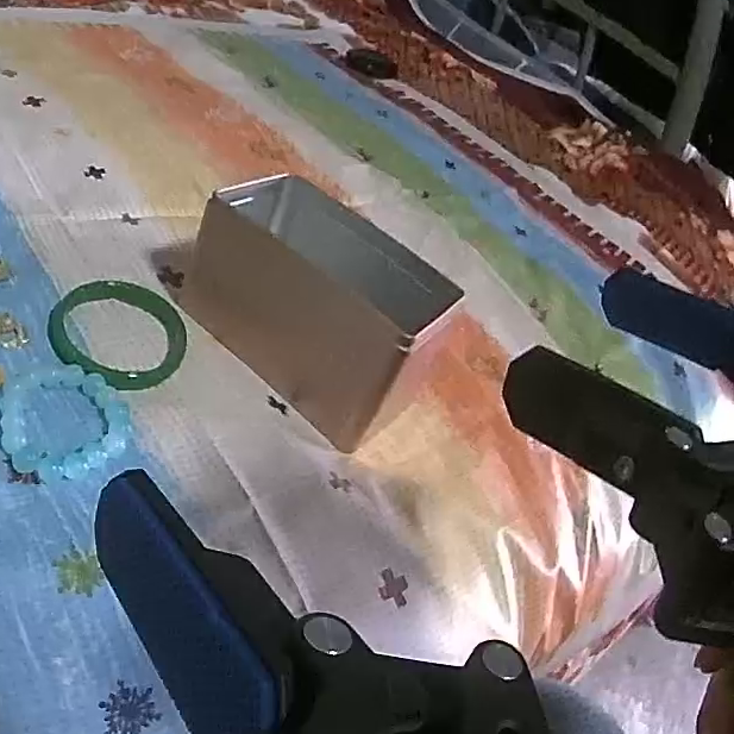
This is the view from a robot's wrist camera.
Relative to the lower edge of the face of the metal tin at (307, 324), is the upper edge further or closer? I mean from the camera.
closer
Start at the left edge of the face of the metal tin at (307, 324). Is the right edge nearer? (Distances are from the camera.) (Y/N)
Y
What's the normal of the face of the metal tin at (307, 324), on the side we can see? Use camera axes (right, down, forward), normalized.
[-0.44, 0.27, -0.85]
